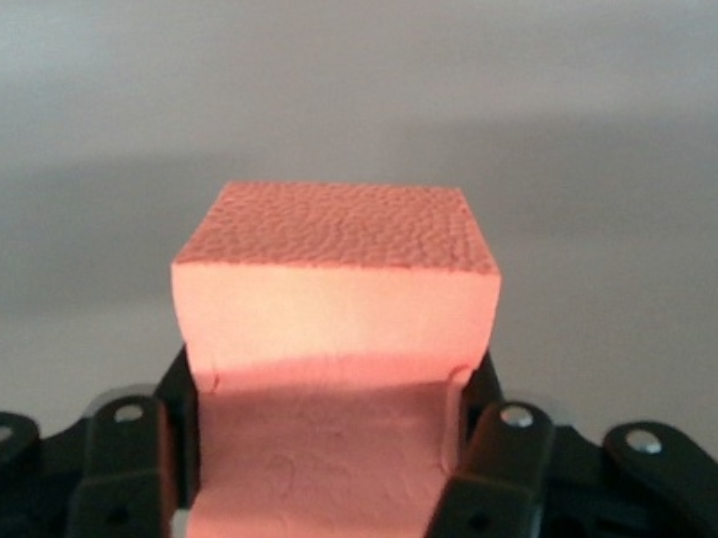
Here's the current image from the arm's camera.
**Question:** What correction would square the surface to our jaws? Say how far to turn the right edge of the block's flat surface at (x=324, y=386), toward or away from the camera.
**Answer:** turn it toward the camera by 3 deg

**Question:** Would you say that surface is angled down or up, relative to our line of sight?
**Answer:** down

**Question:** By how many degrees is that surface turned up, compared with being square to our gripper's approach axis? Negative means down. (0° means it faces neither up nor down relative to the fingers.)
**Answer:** -5

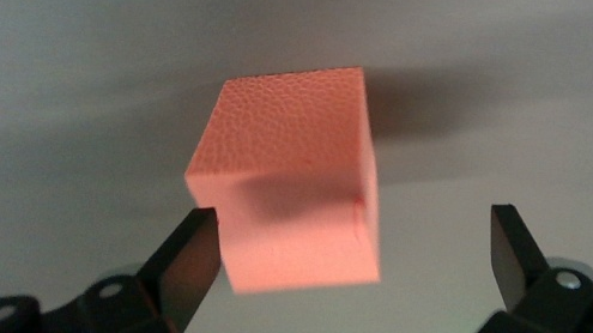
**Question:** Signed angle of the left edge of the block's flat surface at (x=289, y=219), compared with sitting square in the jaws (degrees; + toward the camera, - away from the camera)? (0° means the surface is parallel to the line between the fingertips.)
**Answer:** 0

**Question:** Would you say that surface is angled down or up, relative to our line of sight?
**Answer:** down

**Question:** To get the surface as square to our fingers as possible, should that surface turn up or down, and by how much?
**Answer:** turn it up by 20 deg

